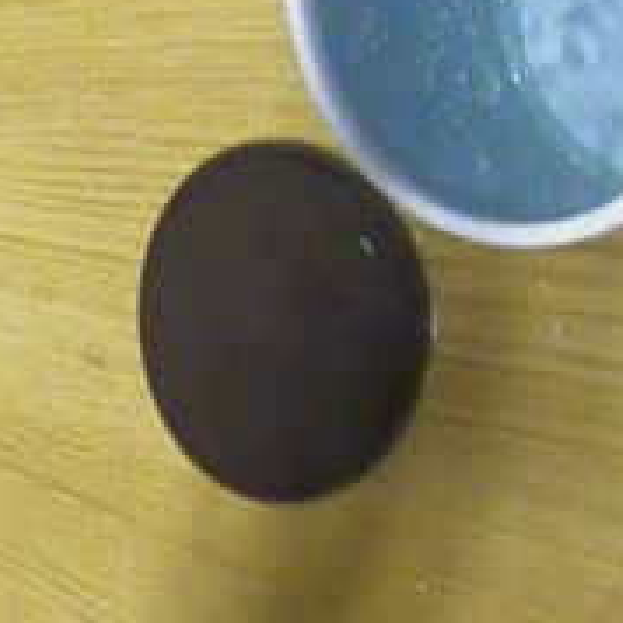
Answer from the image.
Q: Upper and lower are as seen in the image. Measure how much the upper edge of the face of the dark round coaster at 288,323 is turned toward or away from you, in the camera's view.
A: 8° toward me.
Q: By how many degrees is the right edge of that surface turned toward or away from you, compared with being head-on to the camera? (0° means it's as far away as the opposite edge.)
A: 32° toward me.
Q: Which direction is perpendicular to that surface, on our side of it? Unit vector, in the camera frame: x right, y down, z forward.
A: x=-0.51, y=0.10, z=-0.85
